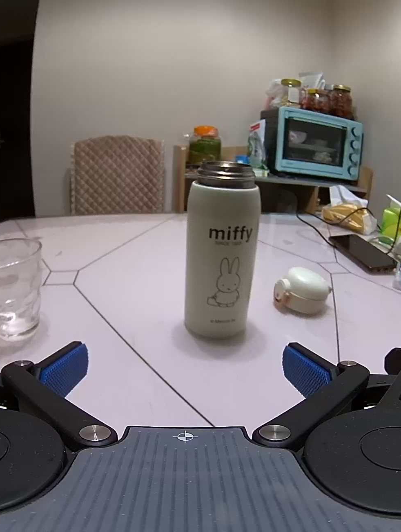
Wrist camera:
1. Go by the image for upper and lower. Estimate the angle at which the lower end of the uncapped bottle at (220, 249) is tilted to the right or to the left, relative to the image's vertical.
To the left by 4 deg
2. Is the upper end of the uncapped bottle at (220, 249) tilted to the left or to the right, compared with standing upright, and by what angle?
0 deg
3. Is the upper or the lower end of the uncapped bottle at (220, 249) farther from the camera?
The lower end
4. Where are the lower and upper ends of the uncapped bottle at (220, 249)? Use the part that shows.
(213, 338) and (225, 160)
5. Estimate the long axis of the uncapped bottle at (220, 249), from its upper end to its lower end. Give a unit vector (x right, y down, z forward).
(-0.05, 0.93, 0.37)
